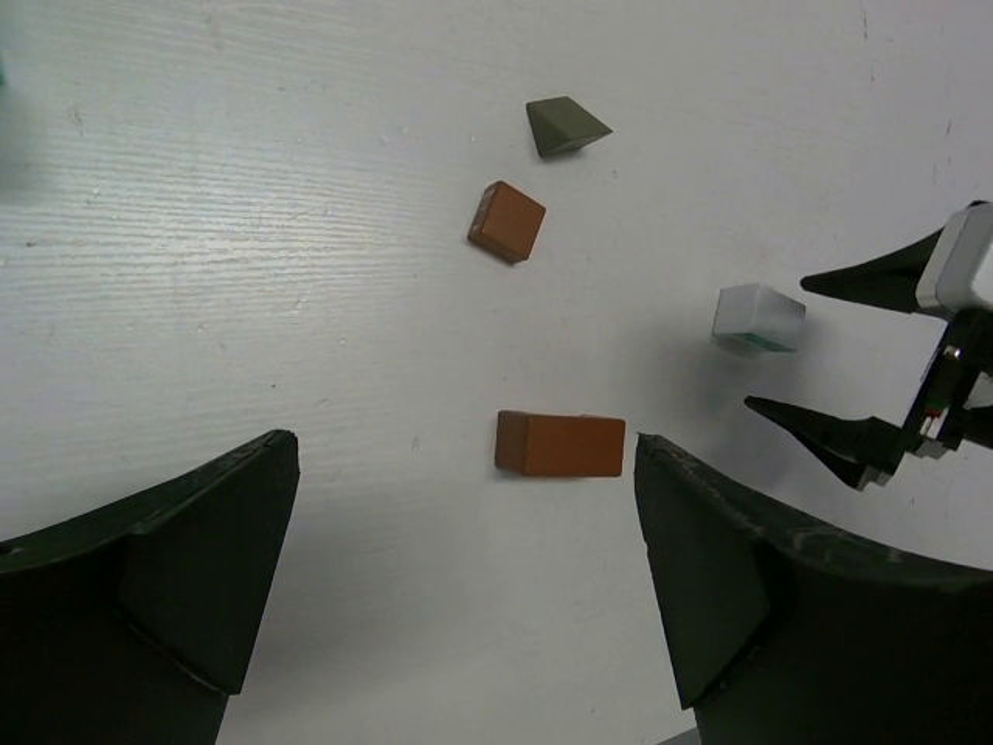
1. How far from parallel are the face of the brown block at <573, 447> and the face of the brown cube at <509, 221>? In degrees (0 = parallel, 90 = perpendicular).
2°
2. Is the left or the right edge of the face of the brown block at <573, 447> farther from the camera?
right
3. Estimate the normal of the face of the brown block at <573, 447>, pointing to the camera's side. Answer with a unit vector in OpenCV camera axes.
[0.46, 0.02, -0.89]
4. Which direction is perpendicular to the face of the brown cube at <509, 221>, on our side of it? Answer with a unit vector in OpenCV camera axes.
[0.46, 0.05, -0.89]
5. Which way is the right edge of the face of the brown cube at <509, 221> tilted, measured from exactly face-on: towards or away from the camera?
away
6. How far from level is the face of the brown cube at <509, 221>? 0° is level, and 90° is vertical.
2°
